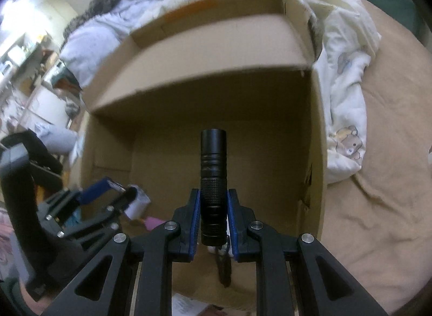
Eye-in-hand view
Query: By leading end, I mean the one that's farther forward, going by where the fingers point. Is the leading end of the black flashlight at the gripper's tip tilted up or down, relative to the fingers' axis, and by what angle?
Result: up by 66°
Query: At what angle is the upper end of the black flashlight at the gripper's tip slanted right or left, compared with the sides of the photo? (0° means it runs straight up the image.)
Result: left by 1°
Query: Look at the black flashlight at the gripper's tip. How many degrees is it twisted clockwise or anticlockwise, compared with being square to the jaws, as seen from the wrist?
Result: anticlockwise by 1°
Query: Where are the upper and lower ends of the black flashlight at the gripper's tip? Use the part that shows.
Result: (x=213, y=128) and (x=214, y=250)
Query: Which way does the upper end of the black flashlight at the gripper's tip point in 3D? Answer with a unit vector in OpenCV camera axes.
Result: x=-0.01, y=-0.99, z=0.12
